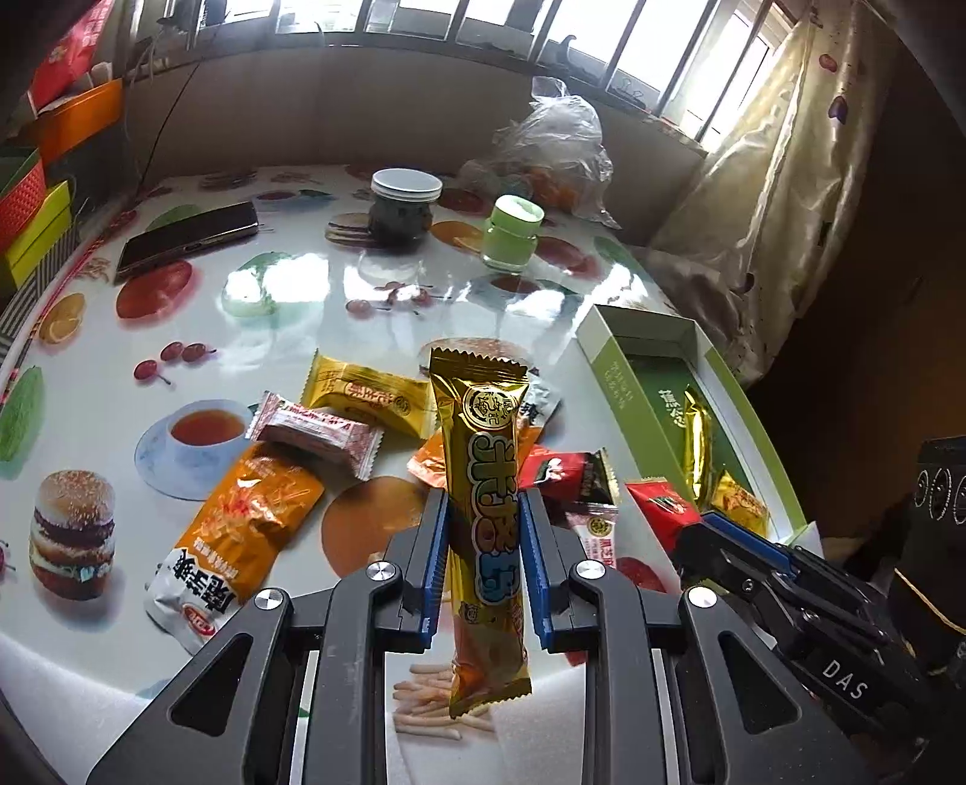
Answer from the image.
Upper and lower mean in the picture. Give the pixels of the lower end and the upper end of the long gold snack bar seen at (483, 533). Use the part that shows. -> (492, 715) and (474, 346)
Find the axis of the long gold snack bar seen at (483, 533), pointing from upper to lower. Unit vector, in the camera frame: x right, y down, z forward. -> (0.05, 0.97, -0.22)
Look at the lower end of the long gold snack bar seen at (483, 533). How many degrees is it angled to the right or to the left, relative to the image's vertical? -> 3 degrees right
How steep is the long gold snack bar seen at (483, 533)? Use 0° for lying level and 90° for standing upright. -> 24 degrees
